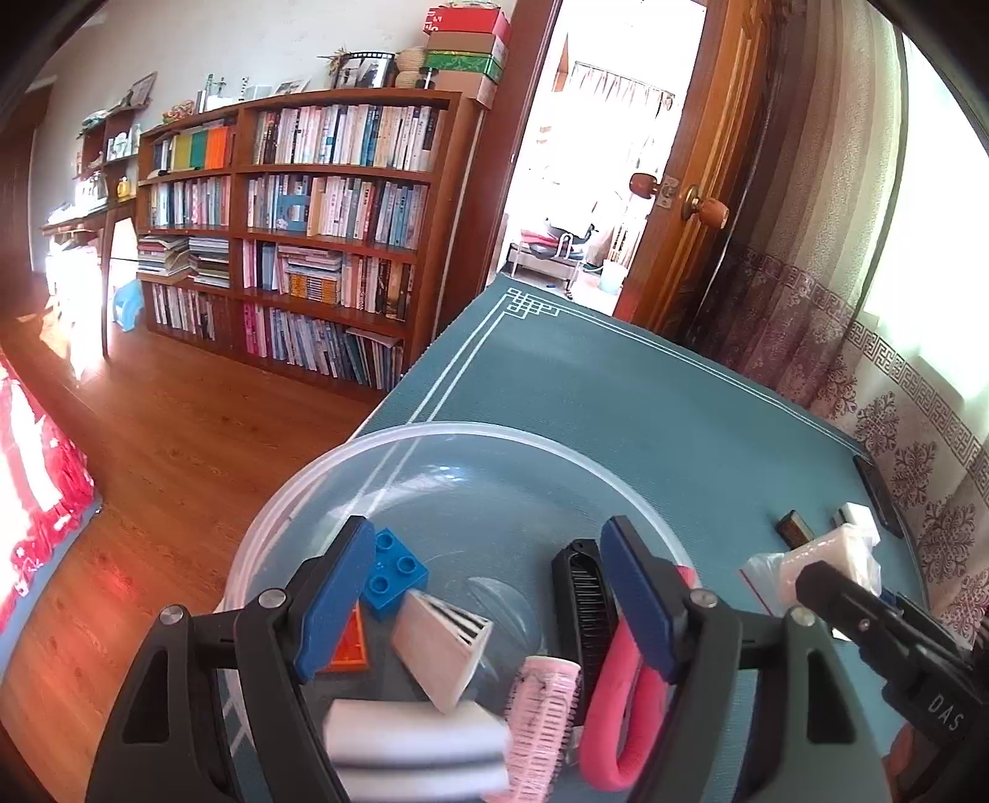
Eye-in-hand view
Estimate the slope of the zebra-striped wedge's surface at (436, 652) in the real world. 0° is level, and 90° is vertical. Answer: 61°.
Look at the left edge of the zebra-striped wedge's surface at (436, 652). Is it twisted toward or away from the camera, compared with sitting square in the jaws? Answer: Away from the camera.
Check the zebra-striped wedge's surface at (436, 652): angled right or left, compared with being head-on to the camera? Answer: Left.
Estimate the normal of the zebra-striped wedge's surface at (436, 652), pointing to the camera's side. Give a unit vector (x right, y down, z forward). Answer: (-0.72, -0.42, -0.55)
